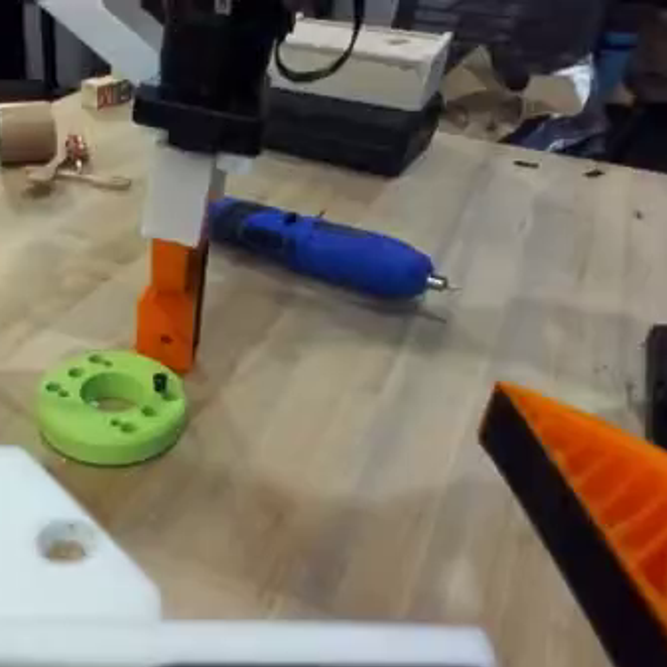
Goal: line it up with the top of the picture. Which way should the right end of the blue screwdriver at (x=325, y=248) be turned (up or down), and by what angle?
turn it up by 18°
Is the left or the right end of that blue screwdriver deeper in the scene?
the left end
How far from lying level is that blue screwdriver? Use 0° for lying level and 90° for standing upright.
1°
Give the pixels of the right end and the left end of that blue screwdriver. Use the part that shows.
(x=449, y=288) and (x=208, y=211)
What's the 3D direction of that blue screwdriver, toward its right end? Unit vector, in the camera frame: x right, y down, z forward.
(0.89, 0.35, -0.28)
